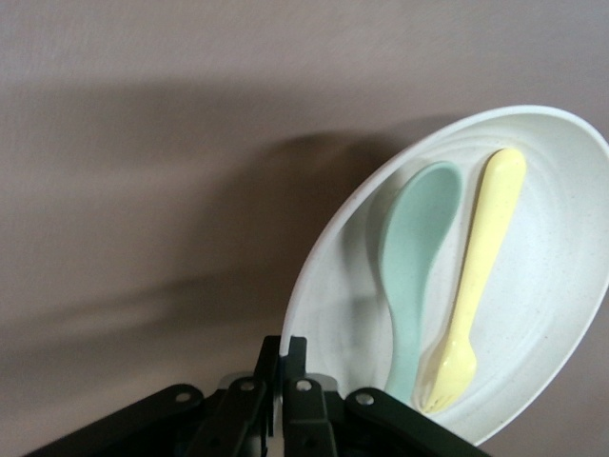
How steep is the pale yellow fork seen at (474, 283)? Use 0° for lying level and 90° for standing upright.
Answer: 3 deg
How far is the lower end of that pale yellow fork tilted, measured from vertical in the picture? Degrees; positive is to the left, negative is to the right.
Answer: 14
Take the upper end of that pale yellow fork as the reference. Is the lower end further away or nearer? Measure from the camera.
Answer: further away
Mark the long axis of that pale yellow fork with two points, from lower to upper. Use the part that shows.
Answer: (440, 418) and (507, 148)
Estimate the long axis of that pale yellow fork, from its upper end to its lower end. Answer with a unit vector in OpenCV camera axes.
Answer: (-0.11, 0.96, 0.24)
